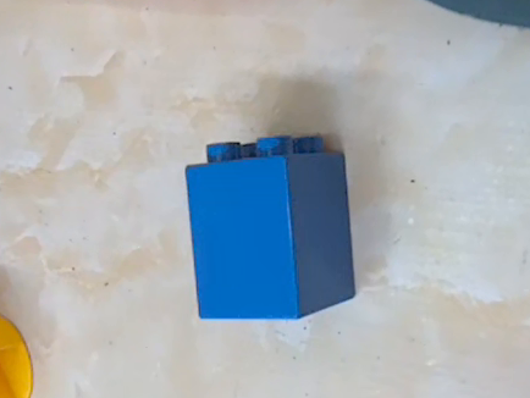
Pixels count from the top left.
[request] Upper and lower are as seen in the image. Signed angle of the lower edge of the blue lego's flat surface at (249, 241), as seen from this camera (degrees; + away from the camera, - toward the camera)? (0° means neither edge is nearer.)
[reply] 7
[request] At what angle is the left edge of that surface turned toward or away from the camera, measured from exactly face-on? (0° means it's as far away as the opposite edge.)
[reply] 33° away.
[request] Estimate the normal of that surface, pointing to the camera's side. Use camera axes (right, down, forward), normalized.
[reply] [-0.52, 0.06, -0.85]
